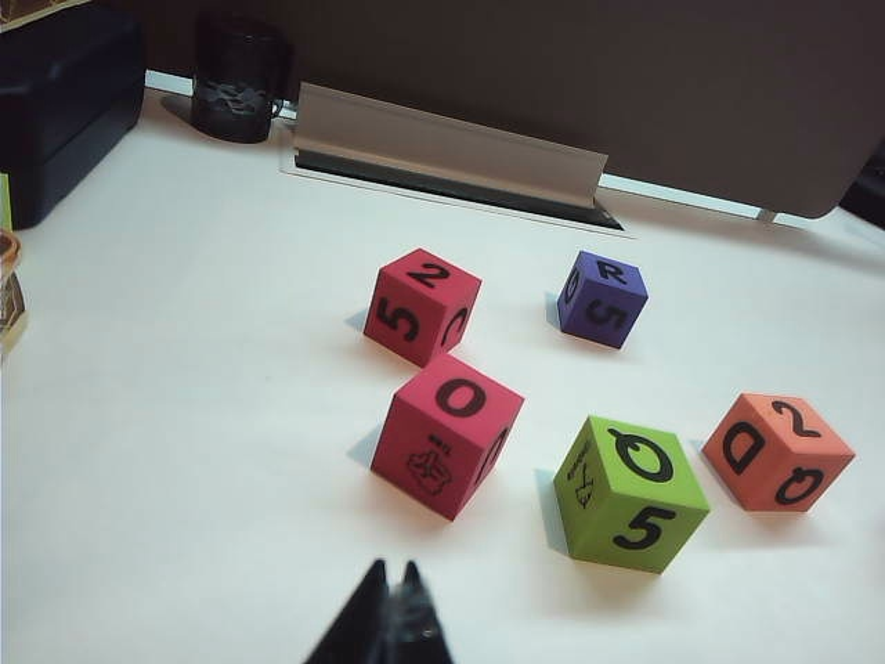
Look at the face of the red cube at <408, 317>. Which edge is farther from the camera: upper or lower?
lower
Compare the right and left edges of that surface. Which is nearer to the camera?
right
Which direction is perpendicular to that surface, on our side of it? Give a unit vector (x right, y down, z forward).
x=-0.47, y=0.37, z=-0.80
